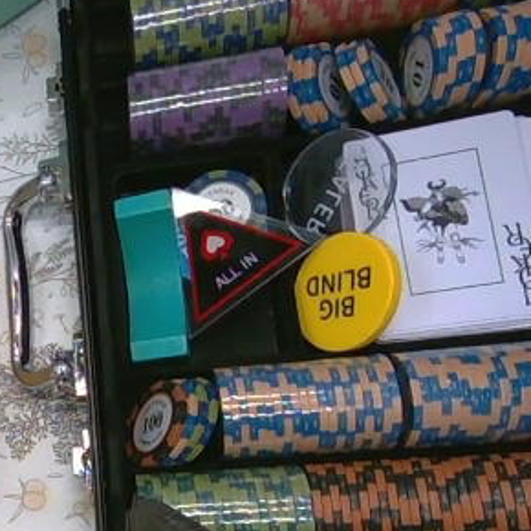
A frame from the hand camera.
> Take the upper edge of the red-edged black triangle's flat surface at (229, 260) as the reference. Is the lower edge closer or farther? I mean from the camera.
closer
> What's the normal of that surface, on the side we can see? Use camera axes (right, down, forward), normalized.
[0.03, -0.18, -0.98]
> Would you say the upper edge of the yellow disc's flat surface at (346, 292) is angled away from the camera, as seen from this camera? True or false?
true
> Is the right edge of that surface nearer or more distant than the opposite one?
nearer
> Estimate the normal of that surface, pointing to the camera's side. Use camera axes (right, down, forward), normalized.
[-0.66, -0.14, -0.74]
